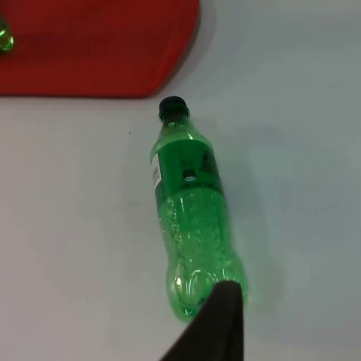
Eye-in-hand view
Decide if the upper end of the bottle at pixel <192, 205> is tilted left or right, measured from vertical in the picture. left
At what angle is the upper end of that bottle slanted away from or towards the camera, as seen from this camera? 44 degrees away
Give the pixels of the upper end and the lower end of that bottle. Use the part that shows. <175, 96> and <208, 316>
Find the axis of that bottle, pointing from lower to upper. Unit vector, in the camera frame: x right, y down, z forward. [-0.09, -0.70, 0.71]
